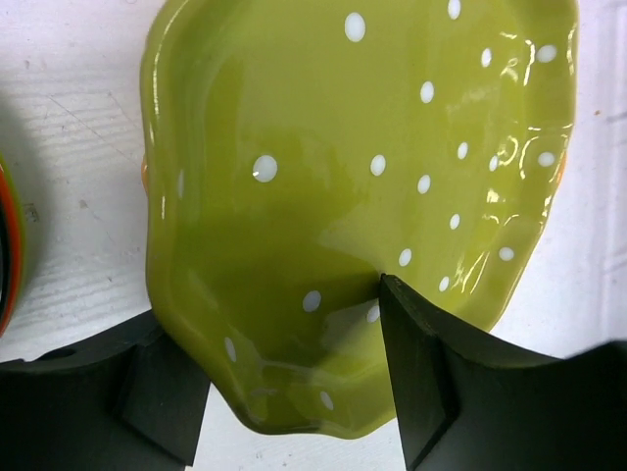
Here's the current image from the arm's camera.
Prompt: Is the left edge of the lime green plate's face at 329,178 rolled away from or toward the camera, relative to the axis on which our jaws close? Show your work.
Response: Normal (right, down, forward): (0.54, 0.15, -0.83)
Line between the fingertips: (1.00, -0.01, -0.01)
Result: Toward the camera.

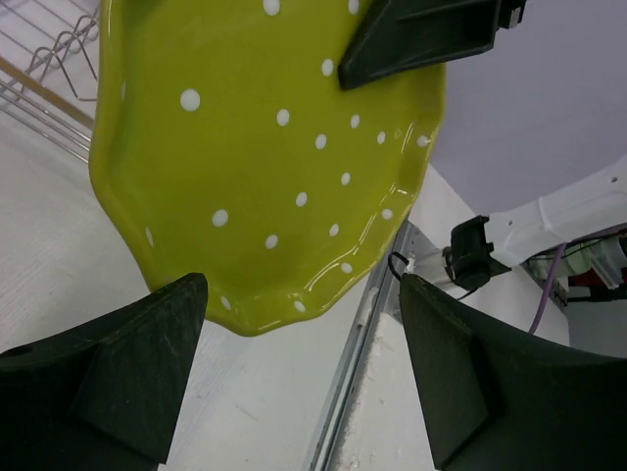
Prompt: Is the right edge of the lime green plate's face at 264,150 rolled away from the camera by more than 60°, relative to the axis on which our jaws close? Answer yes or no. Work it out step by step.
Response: Normal (right, down, forward): (0.66, 0.35, -0.66)
Line between the fingertips: (1.00, -0.01, -0.01)
Result: No.

